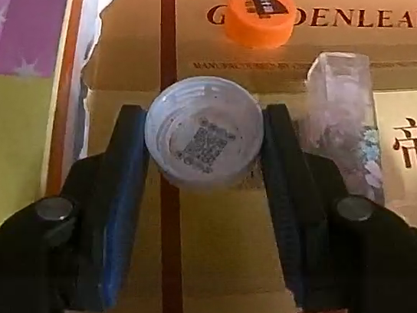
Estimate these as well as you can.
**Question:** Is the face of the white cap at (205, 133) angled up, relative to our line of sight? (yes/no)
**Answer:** Yes.

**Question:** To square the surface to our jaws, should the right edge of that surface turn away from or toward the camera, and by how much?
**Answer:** 0 degrees.

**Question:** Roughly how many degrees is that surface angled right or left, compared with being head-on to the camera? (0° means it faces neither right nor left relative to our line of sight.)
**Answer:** Right by 1 degree.

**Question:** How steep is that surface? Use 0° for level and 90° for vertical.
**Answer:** 13 degrees.

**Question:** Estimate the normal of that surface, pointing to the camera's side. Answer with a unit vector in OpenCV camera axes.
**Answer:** x=0.02, y=-0.19, z=-0.98

